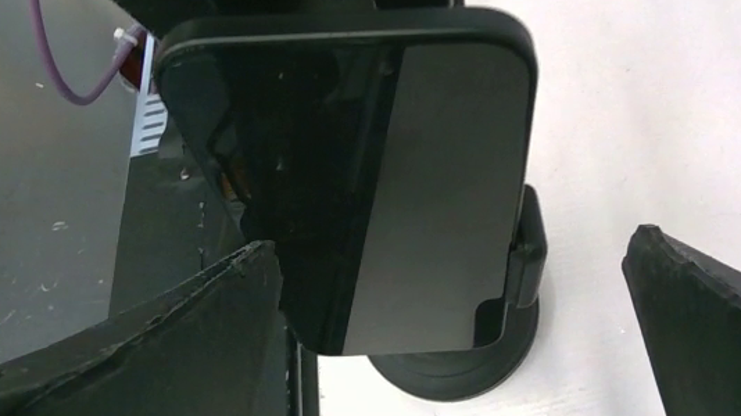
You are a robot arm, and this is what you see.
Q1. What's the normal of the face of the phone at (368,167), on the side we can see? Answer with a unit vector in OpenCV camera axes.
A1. (-0.04, 0.82, -0.57)

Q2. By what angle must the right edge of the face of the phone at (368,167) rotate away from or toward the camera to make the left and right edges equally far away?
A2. turn it away from the camera by 4 deg

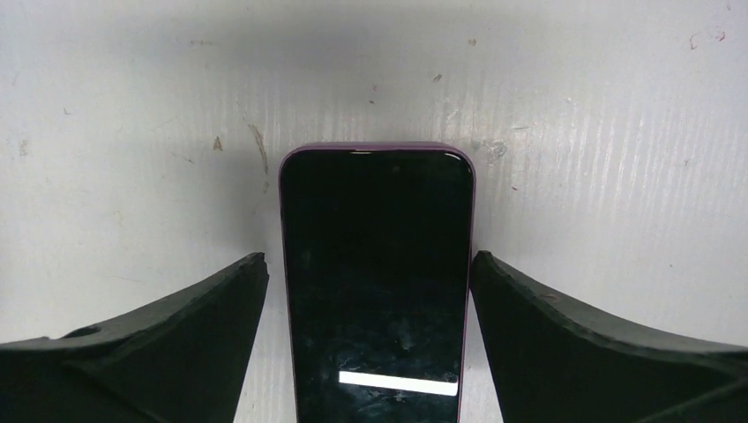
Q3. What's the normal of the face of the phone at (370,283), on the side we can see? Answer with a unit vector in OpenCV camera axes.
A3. (-0.07, 0.23, -0.97)

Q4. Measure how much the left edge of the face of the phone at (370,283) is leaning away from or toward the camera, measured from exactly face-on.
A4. away by 5 deg

